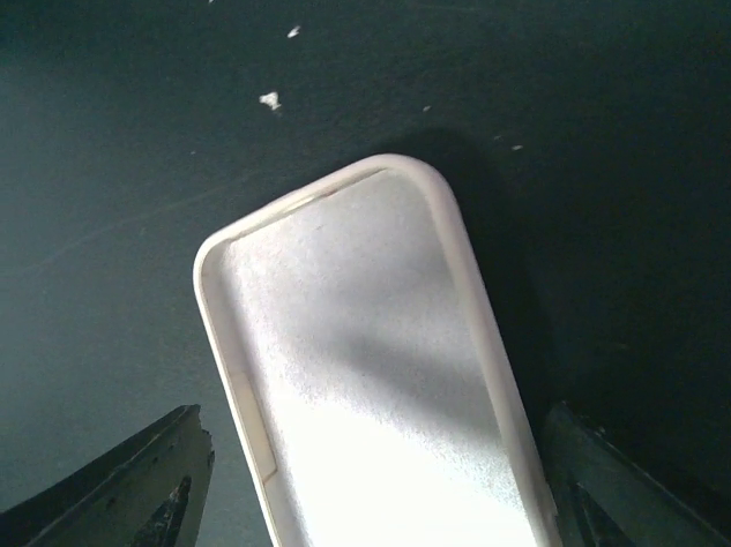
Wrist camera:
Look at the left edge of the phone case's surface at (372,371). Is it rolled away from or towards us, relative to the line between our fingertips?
away
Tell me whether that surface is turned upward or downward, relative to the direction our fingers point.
up
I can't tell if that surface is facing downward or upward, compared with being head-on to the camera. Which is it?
down
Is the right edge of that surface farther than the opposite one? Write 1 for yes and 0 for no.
0
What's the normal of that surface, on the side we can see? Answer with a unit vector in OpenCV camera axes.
[-0.49, 0.11, -0.87]
